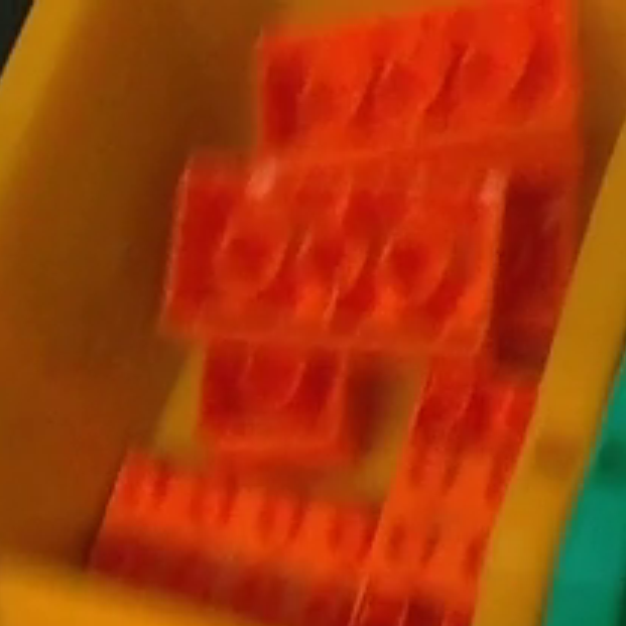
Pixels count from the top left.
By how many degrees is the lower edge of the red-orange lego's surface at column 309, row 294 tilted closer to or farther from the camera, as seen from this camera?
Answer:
closer by 23 deg
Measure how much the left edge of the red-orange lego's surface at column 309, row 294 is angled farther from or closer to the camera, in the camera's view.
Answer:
farther by 15 deg
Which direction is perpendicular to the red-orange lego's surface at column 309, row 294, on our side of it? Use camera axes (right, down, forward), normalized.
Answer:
x=-0.24, y=-0.36, z=-0.90
